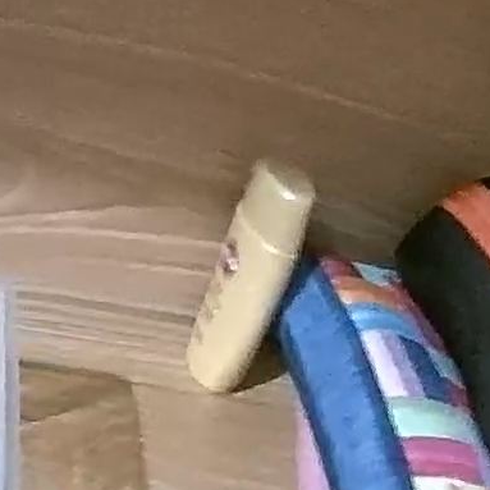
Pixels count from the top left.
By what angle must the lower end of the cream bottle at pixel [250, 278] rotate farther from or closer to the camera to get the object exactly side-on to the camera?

Turn it closer to the camera by 27°.

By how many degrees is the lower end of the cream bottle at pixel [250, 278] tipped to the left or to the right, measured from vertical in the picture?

Left by 19°.

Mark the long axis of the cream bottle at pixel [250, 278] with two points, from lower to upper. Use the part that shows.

[207, 391] and [286, 164]

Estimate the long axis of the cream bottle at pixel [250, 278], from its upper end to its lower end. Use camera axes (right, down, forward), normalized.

[-0.31, 0.86, 0.41]

